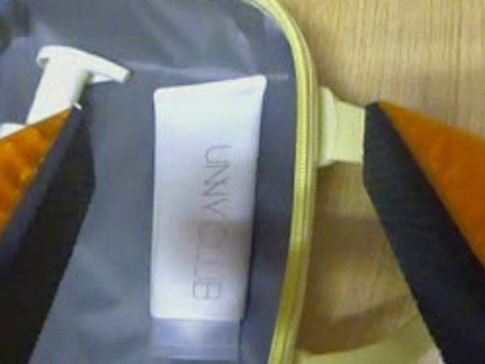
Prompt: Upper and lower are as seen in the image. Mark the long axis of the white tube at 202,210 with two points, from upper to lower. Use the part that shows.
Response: 208,74 and 196,342

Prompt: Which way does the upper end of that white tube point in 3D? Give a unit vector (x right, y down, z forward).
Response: (0.02, -0.99, 0.11)

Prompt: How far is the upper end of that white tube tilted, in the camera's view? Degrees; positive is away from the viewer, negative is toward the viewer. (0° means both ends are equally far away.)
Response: 3

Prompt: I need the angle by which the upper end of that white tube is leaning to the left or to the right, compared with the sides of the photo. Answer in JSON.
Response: {"direction": "right", "degrees": 3}

